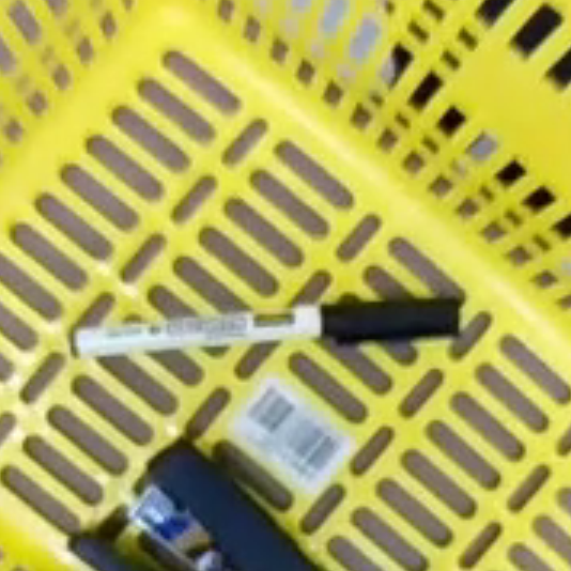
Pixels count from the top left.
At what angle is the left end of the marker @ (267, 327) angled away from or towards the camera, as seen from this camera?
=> 0°
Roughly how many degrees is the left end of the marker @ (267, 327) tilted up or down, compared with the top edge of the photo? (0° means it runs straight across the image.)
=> Down by 4°
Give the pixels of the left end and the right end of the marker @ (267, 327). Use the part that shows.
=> (74, 344) and (461, 316)
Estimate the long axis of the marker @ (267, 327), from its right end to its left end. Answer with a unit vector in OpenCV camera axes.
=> x=-1.00, y=0.07, z=-0.01
